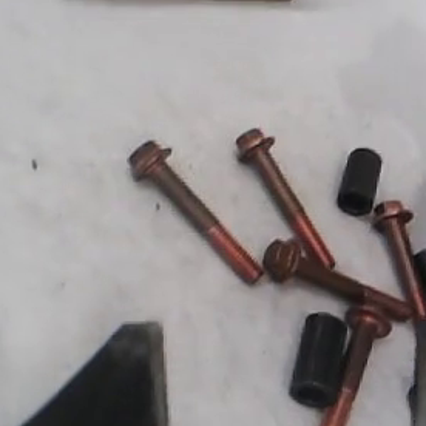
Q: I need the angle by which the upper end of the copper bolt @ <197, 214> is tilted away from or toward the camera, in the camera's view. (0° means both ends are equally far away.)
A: 5° away
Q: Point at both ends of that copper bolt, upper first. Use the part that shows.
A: <136, 148> and <257, 279>
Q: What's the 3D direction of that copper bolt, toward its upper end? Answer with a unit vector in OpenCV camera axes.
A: x=-0.68, y=-0.73, z=0.08
